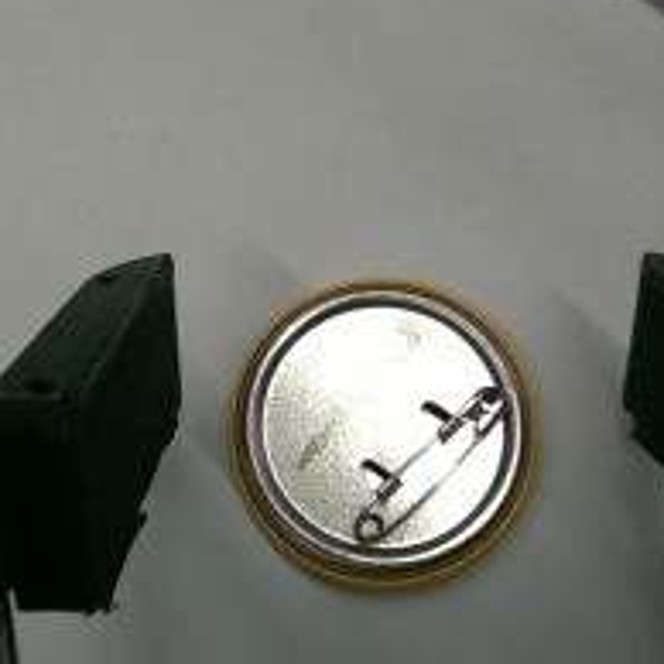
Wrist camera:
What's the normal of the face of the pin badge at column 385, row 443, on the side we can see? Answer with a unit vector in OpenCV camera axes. (-0.05, -0.30, -0.95)
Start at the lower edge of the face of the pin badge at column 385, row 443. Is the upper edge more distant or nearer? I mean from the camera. More distant.
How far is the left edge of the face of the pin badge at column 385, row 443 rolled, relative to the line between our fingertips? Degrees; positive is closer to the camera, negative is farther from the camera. -3
